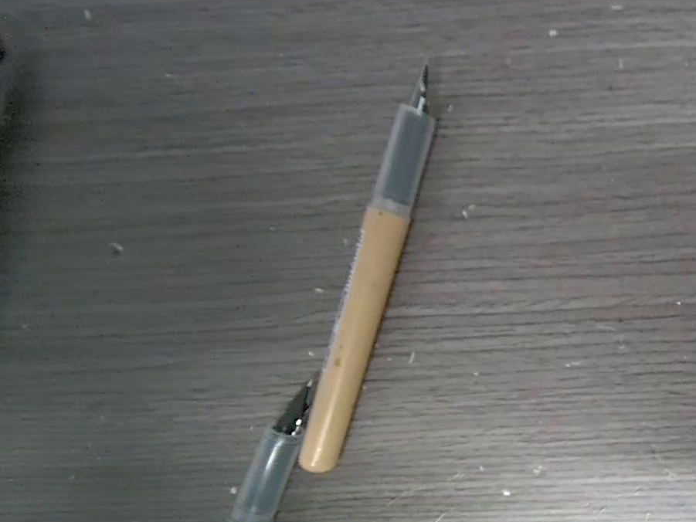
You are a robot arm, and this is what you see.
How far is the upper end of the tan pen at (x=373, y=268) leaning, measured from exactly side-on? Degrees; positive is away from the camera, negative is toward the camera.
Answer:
-4
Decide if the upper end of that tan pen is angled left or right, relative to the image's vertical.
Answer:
Right.
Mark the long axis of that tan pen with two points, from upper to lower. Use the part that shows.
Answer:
(x=429, y=69) and (x=316, y=472)
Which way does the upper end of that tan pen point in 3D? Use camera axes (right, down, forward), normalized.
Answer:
(0.27, -0.96, -0.07)
